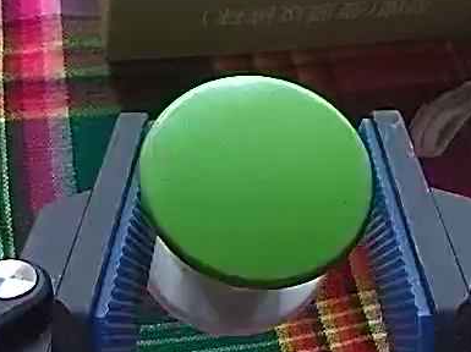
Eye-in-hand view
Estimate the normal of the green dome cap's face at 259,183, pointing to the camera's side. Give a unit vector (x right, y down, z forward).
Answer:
x=0.12, y=-0.44, z=-0.89
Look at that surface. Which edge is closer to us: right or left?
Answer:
The left edge.
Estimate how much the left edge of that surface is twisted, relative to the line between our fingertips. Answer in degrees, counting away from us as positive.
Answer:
-8
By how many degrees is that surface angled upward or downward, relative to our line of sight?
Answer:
26° upward.
